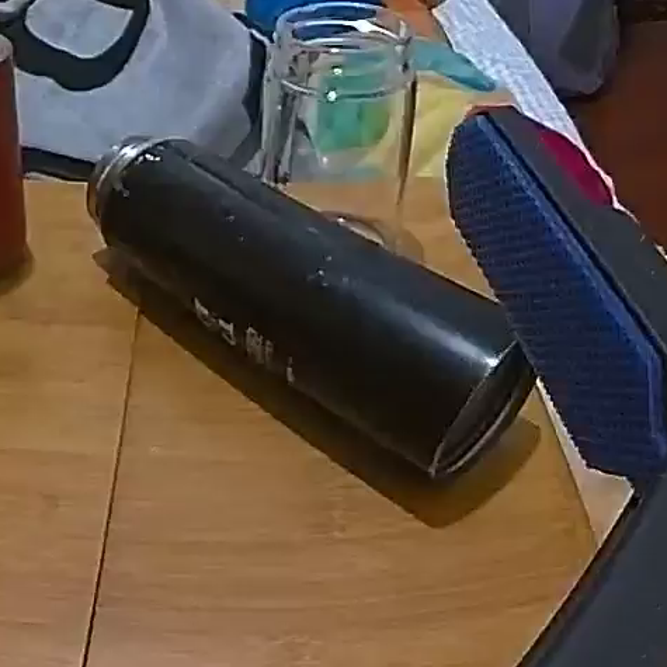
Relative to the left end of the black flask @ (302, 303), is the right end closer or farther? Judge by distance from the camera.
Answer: closer
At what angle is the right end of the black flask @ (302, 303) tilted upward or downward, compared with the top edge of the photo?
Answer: down by 31°
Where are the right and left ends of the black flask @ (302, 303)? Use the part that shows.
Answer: (514, 422) and (94, 170)
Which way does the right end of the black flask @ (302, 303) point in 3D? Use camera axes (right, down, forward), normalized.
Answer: (0.73, 0.47, -0.49)
